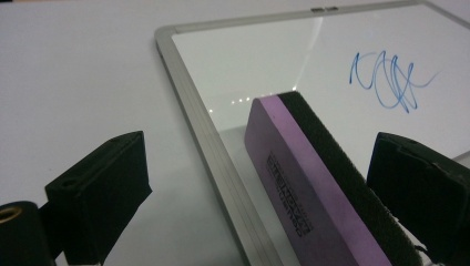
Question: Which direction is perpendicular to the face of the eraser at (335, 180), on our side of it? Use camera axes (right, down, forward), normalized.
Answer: x=0.01, y=-0.59, z=-0.81

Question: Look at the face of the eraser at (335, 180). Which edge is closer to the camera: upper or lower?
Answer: the lower edge

